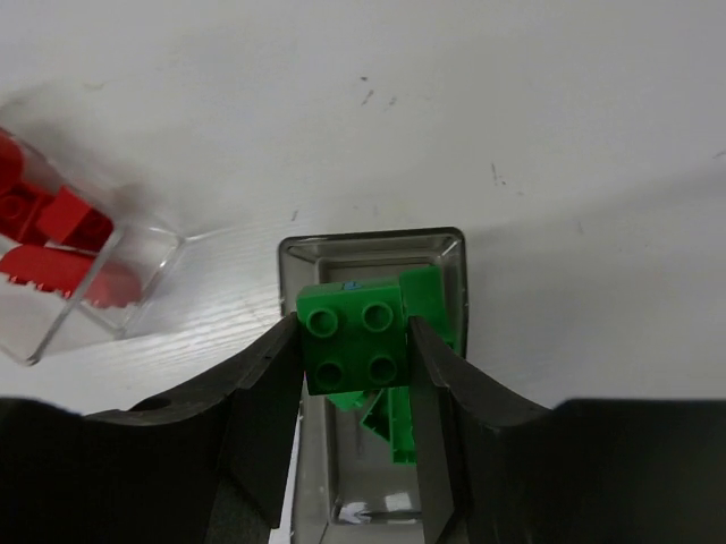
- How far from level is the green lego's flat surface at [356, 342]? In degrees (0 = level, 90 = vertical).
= 6°
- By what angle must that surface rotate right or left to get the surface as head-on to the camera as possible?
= Turn it 2° right
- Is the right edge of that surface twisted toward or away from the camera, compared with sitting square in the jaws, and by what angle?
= 1° away from the camera
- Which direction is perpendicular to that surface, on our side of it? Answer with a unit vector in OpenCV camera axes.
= [-0.02, 0.02, -1.00]
